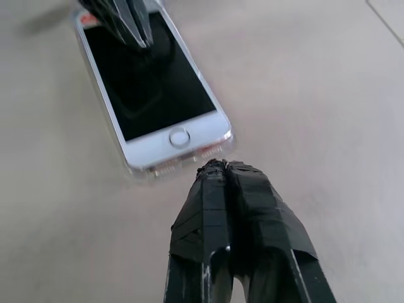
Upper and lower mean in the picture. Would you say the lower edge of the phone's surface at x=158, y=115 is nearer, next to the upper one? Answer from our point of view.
yes
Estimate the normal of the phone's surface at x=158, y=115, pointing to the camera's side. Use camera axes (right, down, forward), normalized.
(0.13, -0.42, -0.90)
